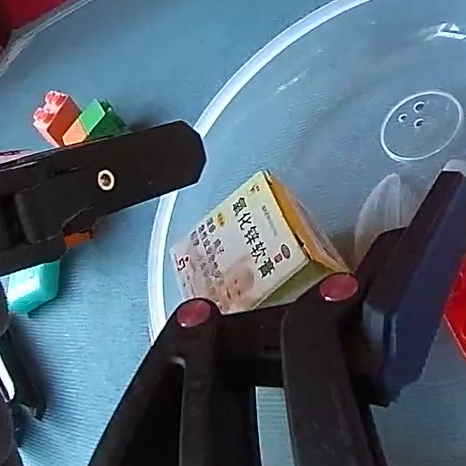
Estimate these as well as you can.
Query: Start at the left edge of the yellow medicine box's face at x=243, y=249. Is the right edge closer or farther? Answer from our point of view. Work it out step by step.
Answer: Normal (right, down, forward): x=-0.63, y=-0.45, z=-0.64
Result: closer
